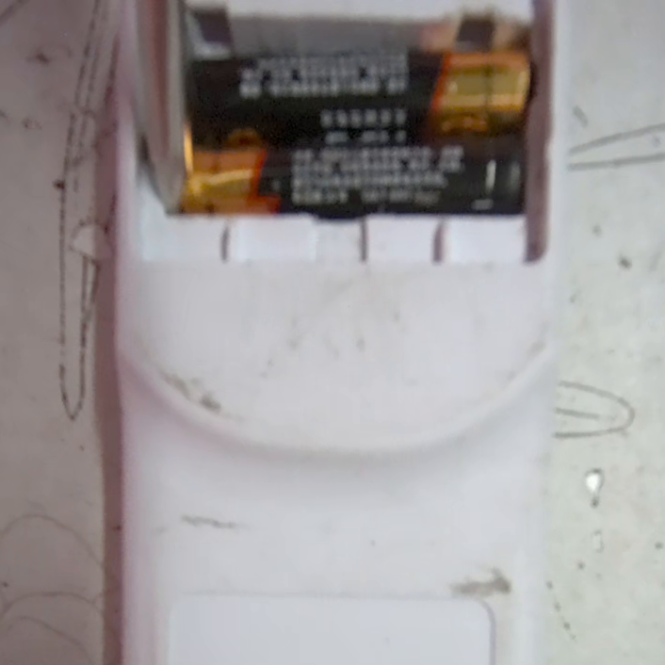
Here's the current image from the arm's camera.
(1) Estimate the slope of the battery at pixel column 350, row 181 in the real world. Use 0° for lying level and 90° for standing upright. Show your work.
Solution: Ends: left column 178, row 188; right column 525, row 173
Axis, right to left (right, down, forward): x=-1.00, y=0.03, z=0.02
Up: x=-0.02, y=-0.27, z=-0.96
Result: 1°
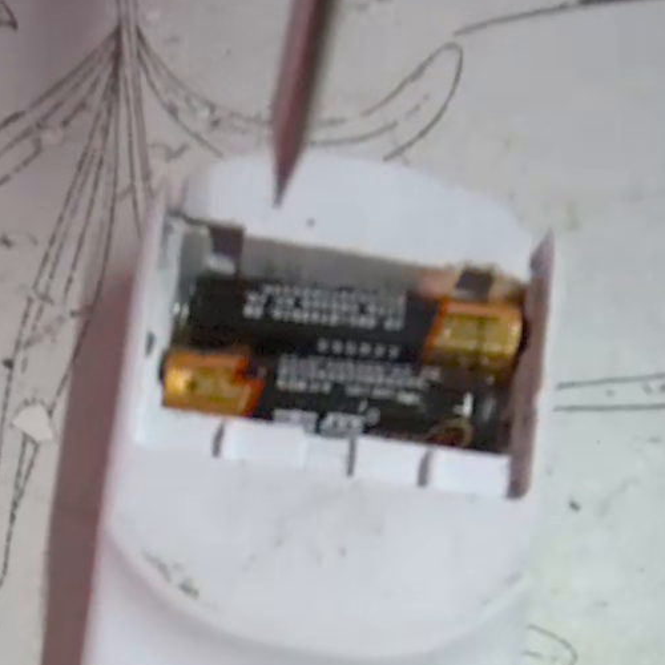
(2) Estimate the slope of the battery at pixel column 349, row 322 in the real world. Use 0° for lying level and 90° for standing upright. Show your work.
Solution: Ends: left column 182, row 305; right column 523, row 340
Axis, right to left (right, down, forward): x=-0.99, y=-0.12, z=-0.07
Up: x=0.14, y=-0.48, z=-0.86
Result: 1°
